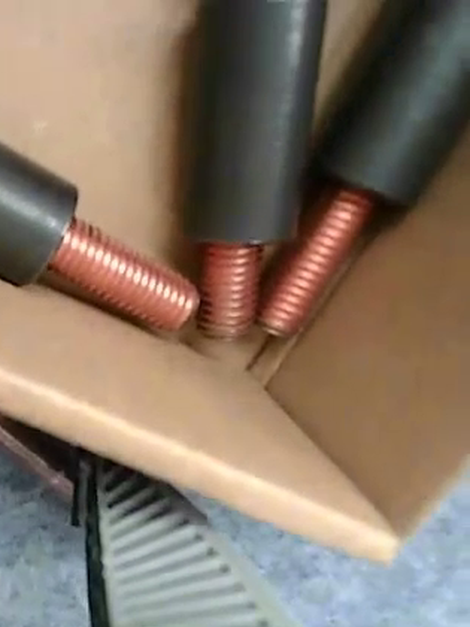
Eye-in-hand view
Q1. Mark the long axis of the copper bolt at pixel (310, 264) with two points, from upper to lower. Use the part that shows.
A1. (357, 190) and (267, 332)

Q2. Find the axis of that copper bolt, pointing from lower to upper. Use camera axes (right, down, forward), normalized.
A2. [0.49, -0.87, -0.07]

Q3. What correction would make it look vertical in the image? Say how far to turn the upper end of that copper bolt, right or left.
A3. turn it left by 32 degrees

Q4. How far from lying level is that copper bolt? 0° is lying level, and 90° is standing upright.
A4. 4 degrees

